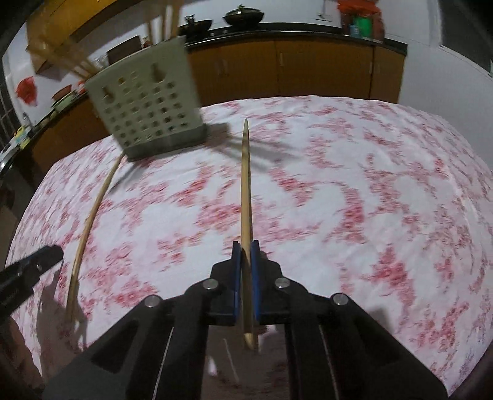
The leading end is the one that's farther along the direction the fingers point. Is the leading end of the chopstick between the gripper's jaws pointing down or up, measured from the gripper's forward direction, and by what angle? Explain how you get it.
Ends: upper (245, 119); lower (247, 349)
Axis, lower to upper (right, down, forward): x=-0.01, y=-0.75, z=0.67
Fingers: x=-0.01, y=-0.25, z=0.97
Result: up by 34°

